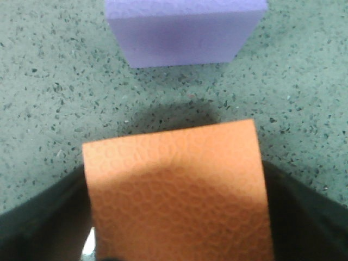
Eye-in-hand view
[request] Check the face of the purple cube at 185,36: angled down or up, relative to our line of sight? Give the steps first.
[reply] Normal (right, down, forward): [0.06, 1.00, -0.08]
Result: down
